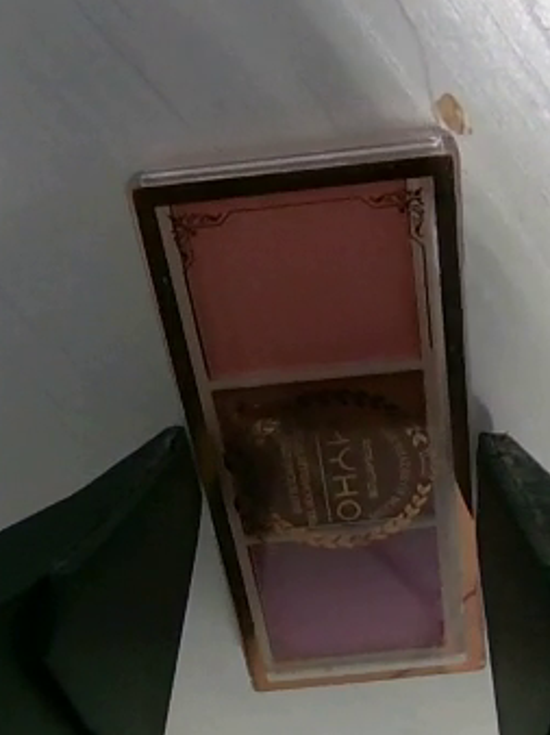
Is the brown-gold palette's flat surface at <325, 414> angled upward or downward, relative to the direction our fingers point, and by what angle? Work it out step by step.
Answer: Normal (right, down, forward): x=-0.05, y=0.49, z=-0.87
Fingers: x=0.08, y=-0.79, z=0.61
Result: 23° upward
